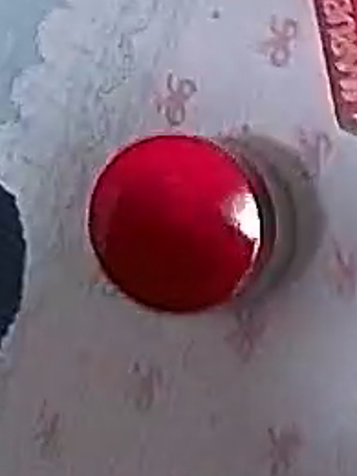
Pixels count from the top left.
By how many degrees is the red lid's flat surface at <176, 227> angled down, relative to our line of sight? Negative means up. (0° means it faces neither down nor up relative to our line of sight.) 1
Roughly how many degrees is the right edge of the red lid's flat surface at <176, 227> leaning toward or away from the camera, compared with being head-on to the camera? 21 degrees toward the camera
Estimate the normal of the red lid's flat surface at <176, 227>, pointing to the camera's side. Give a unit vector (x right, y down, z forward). [-0.35, 0.03, -0.94]
